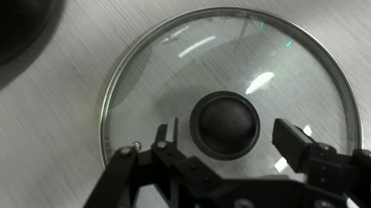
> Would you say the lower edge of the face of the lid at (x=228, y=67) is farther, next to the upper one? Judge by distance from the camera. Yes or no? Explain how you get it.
Normal (right, down, forward): x=-0.13, y=-0.12, z=-0.98
Result: No
